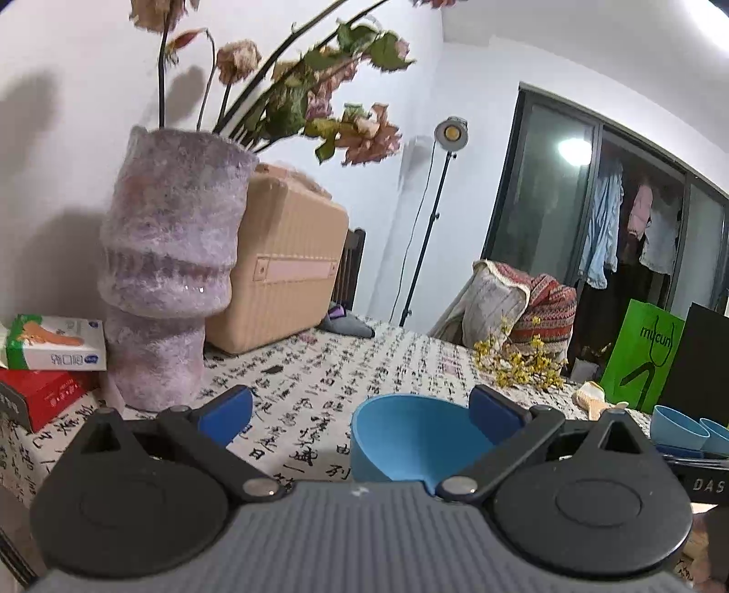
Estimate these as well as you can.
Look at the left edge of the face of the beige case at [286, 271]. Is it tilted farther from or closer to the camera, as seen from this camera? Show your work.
Normal (right, down, forward): x=0.92, y=0.29, z=-0.26
Result: Closer.
